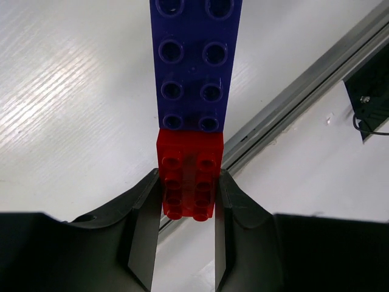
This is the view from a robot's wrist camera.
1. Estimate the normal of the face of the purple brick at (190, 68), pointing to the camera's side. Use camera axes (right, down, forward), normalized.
x=0.01, y=0.61, z=-0.79
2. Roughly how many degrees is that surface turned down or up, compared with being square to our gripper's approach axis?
up by 12 degrees
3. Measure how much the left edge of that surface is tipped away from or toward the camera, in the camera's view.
0 degrees
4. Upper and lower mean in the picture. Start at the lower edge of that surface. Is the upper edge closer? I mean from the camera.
yes
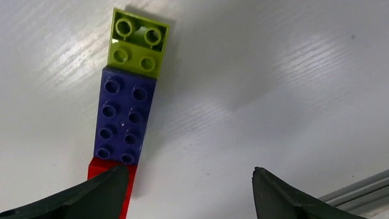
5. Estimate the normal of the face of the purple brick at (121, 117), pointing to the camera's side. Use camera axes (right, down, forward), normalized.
x=0.04, y=0.38, z=-0.92
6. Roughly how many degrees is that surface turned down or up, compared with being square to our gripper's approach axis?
up by 20 degrees
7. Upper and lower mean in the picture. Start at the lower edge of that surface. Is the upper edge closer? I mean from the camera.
yes
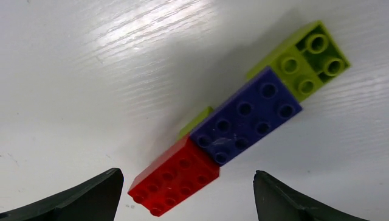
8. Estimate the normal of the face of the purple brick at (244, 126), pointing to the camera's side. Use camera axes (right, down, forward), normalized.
x=-0.20, y=0.35, z=-0.92
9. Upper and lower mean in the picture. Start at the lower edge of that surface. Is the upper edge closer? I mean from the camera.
yes
